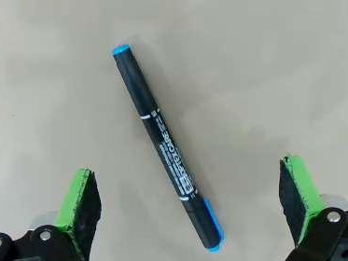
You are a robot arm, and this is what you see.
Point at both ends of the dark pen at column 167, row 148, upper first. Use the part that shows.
column 117, row 47 and column 219, row 249
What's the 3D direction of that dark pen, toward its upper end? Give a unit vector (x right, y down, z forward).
x=-0.40, y=-0.84, z=-0.37
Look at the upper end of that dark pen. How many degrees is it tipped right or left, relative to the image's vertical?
left by 27°
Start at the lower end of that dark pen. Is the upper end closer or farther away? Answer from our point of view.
closer
